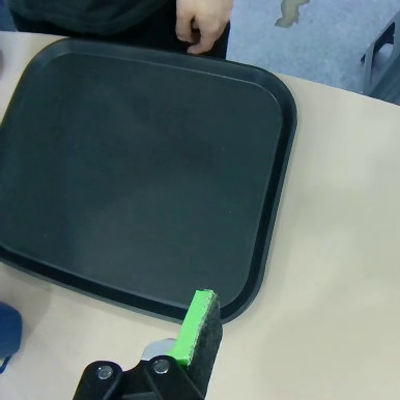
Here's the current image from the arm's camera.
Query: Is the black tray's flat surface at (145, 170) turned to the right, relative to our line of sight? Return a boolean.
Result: false
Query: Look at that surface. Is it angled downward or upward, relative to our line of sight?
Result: up
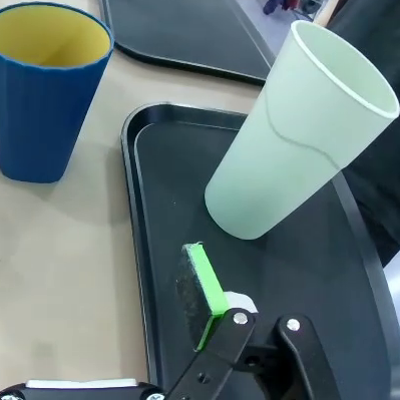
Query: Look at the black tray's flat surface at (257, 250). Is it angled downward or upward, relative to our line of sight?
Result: up
